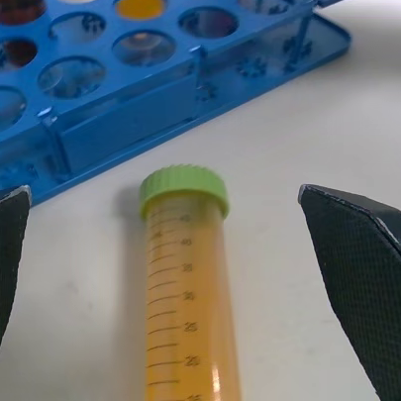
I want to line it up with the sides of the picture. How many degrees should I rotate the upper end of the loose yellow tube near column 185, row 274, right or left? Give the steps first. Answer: Ends: upper column 180, row 164; lower column 191, row 400
Result: turn it 3 deg right
